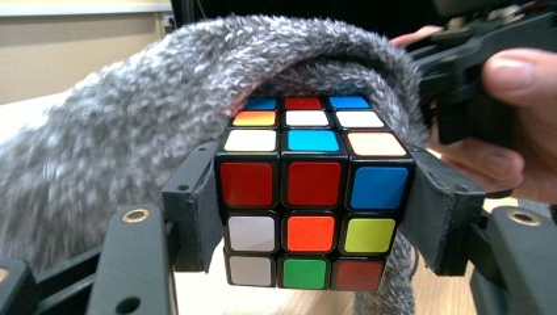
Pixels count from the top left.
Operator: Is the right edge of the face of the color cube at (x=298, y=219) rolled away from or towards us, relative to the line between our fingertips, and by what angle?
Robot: 1° towards
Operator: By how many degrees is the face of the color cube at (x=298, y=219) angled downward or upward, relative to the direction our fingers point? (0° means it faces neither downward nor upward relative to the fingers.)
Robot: 9° down
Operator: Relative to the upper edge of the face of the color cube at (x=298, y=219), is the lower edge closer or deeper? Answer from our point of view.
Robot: deeper
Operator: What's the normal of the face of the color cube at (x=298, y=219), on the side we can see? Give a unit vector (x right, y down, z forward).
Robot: [-0.02, 0.45, -0.89]
